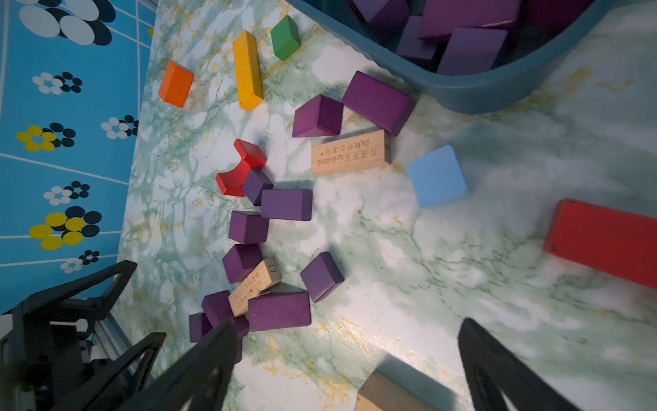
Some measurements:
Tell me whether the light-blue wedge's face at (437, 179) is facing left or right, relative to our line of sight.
Left
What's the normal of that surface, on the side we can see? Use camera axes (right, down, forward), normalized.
[-0.56, -0.04, -0.83]
